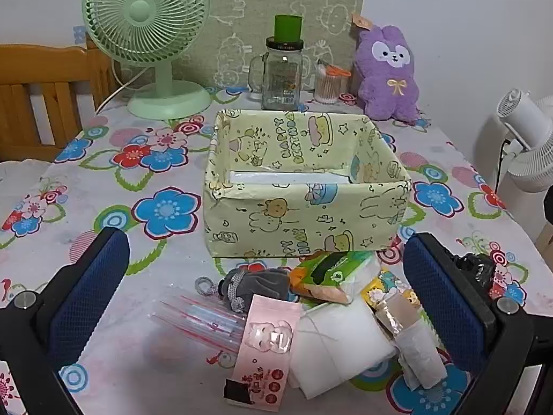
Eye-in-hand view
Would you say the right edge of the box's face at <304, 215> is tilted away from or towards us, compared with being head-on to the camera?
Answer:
away from us
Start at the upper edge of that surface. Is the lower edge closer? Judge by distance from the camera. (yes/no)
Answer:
no
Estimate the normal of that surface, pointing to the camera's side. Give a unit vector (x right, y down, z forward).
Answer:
[0.10, 0.67, -0.73]
